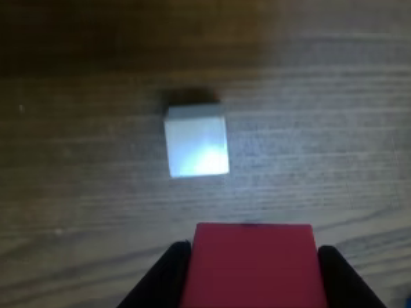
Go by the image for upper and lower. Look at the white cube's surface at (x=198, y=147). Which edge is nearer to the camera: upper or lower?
the upper edge
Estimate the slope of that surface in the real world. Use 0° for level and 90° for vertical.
5°
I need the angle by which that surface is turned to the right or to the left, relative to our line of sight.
to the left by 6°
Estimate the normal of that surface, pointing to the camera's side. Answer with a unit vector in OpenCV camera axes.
x=-0.08, y=0.27, z=-0.96
